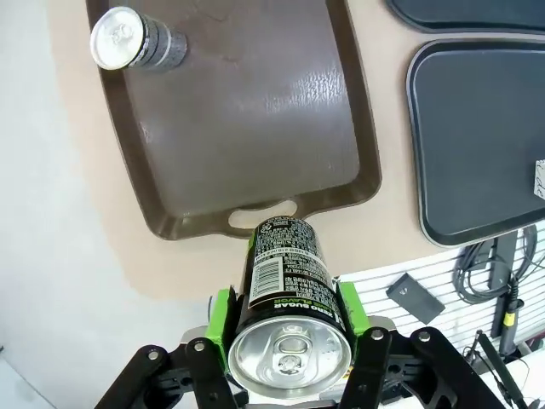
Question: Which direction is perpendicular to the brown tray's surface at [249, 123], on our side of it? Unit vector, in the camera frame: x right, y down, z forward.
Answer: [-0.06, 0.36, -0.93]

